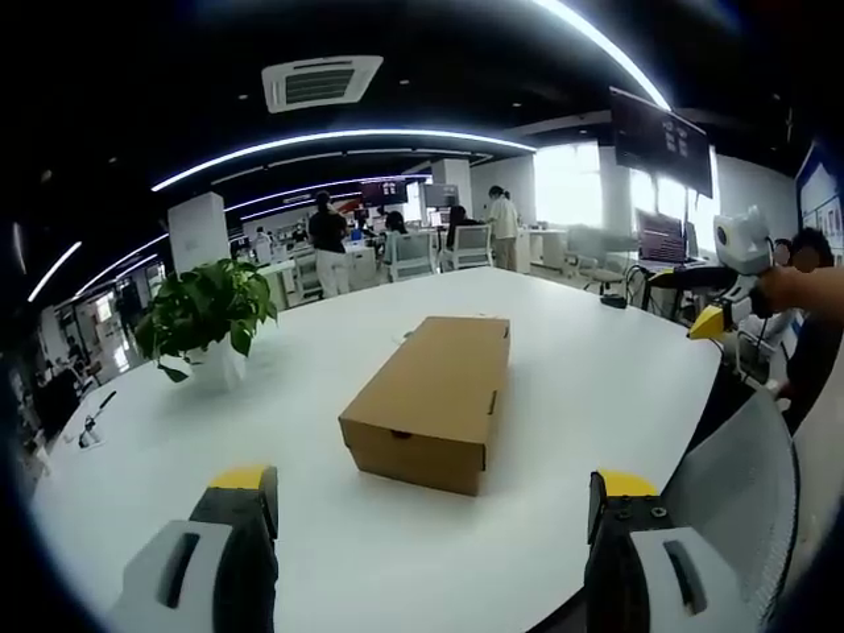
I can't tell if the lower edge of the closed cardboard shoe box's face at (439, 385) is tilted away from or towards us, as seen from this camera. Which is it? towards us
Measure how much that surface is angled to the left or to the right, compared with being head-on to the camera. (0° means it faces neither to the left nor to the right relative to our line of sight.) 8° to the left
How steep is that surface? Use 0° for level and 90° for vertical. 0°
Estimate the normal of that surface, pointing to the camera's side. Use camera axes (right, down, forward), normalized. x=-0.10, y=-0.93, z=-0.34
